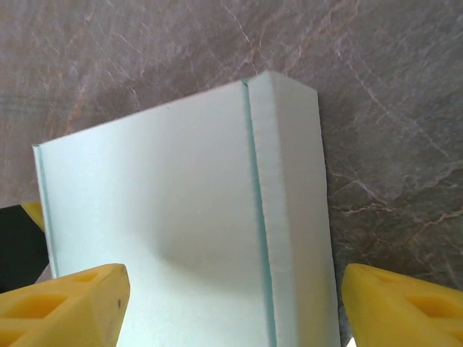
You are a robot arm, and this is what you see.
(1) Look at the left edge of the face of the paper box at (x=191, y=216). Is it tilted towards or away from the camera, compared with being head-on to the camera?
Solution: Away from the camera.
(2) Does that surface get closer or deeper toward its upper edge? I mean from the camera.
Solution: Closer.
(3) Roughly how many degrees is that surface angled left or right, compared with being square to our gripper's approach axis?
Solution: 37° left.
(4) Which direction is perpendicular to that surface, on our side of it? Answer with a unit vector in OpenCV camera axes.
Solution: x=-0.58, y=0.10, z=-0.81
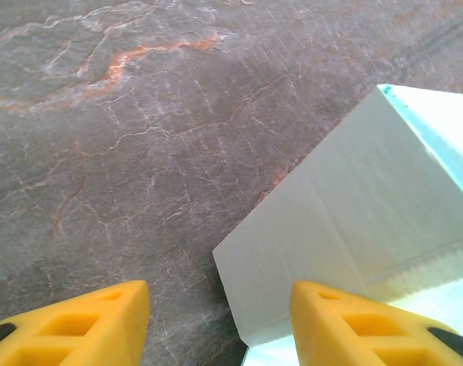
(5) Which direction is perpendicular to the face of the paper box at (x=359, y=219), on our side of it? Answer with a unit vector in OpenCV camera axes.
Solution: x=-0.82, y=0.03, z=-0.57
